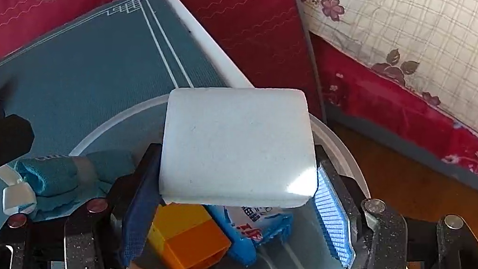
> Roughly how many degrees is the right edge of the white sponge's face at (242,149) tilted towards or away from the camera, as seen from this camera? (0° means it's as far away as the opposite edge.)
2 degrees away
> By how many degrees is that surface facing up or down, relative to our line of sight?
18 degrees up
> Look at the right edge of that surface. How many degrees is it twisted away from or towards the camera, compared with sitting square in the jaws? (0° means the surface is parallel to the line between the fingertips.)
0 degrees
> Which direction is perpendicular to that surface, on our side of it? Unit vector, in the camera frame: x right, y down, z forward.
[0.03, -0.36, -0.93]
